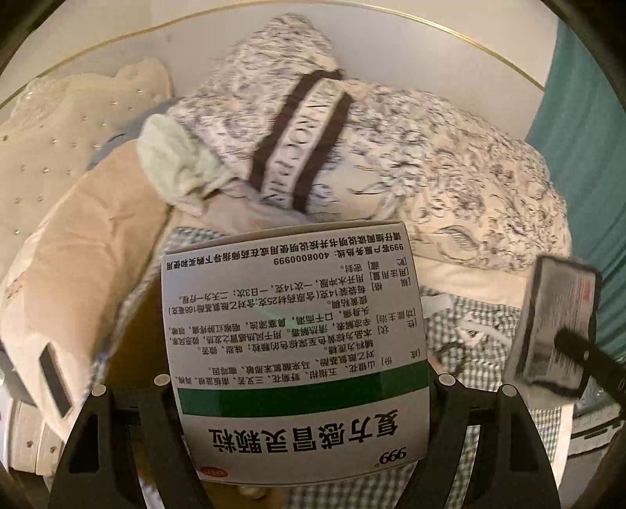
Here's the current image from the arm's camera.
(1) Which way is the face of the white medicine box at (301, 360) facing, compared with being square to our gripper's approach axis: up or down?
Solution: Up
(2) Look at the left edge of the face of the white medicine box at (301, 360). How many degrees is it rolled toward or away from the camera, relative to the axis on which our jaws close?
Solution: Away from the camera by 1 degree
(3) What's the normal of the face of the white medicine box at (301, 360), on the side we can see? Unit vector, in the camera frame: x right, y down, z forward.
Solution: [0.04, -0.30, -0.95]
